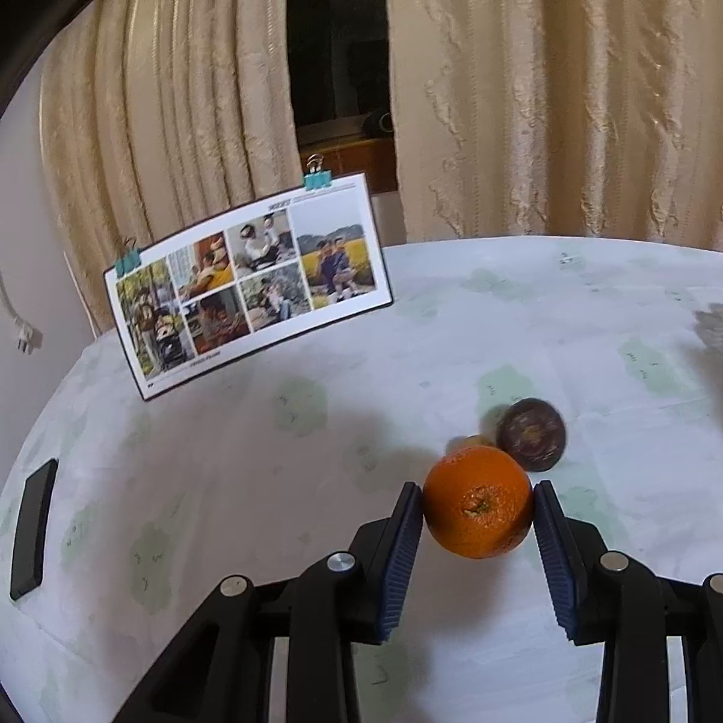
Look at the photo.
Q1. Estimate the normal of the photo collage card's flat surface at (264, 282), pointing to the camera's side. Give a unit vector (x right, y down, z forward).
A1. [0.18, 0.23, -0.96]

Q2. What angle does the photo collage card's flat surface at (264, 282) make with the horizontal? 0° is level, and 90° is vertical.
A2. 72 degrees

